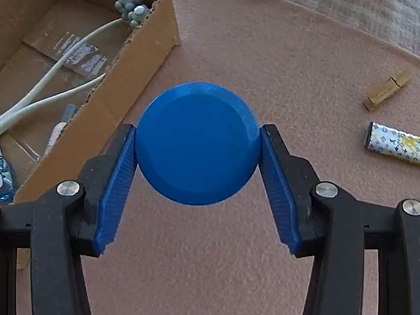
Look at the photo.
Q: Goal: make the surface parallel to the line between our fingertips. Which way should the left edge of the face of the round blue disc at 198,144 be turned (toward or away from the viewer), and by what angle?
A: Turn it 2° toward the viewer
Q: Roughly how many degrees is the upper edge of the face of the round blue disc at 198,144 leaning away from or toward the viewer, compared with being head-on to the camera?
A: 3° toward the viewer
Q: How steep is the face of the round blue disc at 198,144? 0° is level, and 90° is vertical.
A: 21°
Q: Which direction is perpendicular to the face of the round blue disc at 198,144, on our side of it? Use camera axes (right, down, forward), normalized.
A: [0.01, 0.09, -1.00]
